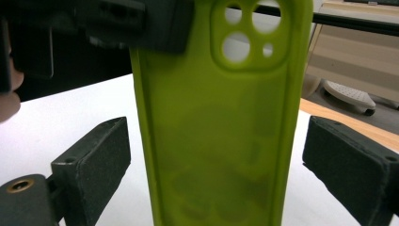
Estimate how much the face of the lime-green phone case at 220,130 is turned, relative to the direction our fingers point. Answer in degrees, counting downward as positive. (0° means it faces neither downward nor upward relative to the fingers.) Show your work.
Normal (right, down, forward): [-0.12, 0.33, -0.94]
Fingers: [-0.01, -0.30, 0.96]
Result: 2
